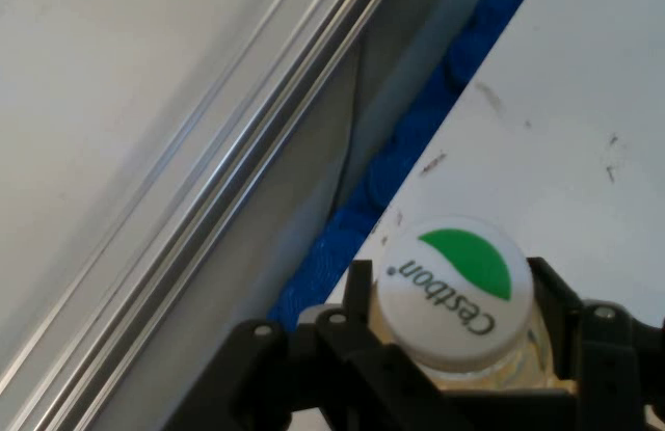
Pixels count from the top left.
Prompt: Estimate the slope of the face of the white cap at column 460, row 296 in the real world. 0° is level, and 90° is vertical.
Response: 22 degrees

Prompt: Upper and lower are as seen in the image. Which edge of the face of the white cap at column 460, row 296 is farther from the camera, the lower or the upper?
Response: upper

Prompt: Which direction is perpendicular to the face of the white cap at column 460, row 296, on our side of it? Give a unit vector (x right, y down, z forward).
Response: [-0.17, -0.60, -0.78]

